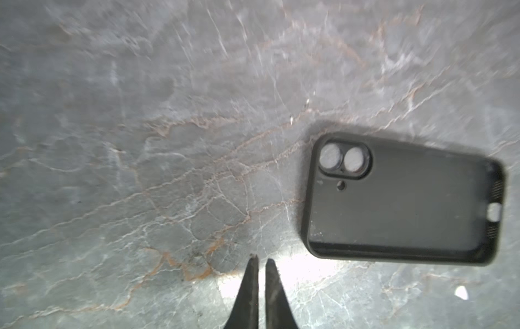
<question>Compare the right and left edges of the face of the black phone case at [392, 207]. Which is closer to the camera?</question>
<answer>Left.</answer>
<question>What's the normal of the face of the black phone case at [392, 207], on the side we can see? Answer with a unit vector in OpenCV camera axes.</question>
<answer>[0.14, 0.03, -0.99]</answer>
